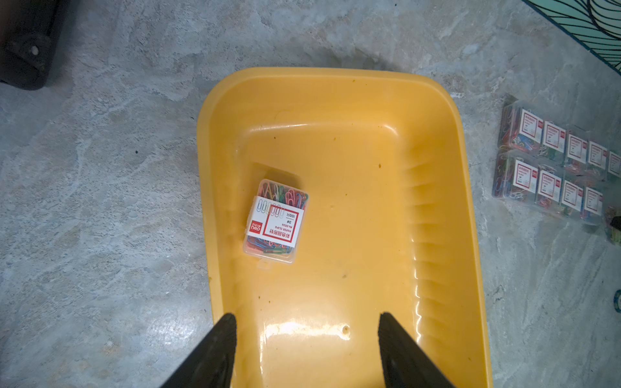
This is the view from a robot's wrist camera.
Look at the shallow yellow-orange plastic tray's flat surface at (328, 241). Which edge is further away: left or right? the right edge
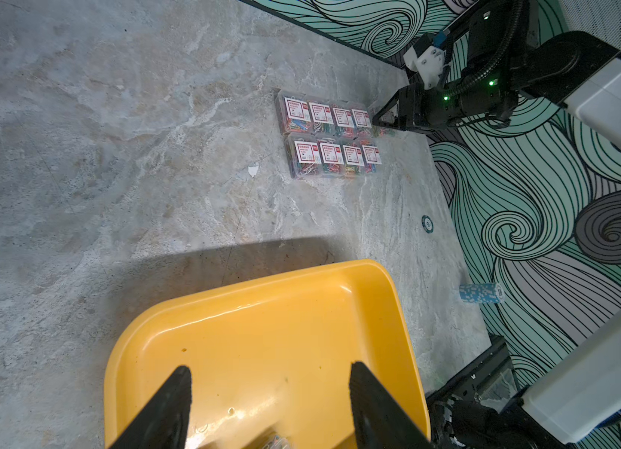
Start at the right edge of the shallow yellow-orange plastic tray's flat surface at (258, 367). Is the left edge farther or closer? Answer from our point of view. closer
